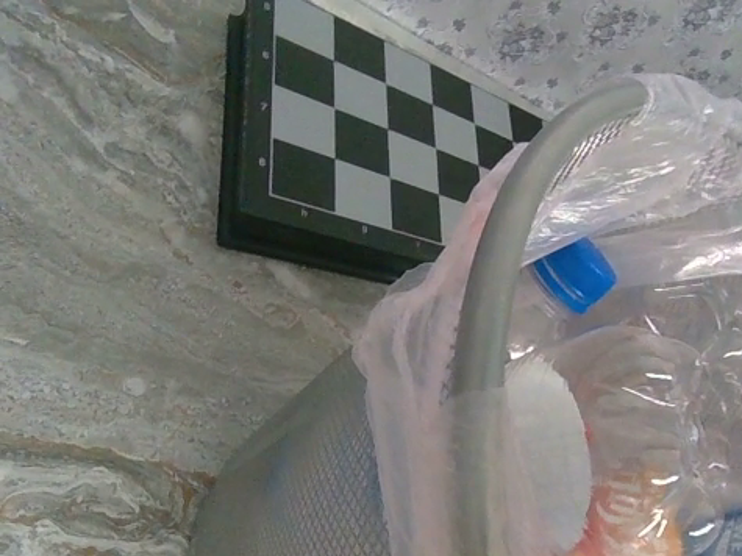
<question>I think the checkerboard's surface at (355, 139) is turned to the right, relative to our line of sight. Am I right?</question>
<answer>Yes</answer>
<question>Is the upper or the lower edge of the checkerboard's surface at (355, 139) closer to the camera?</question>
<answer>Lower</answer>
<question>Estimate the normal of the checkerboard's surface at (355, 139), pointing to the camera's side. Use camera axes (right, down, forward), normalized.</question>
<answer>(0.46, -0.40, -0.79)</answer>
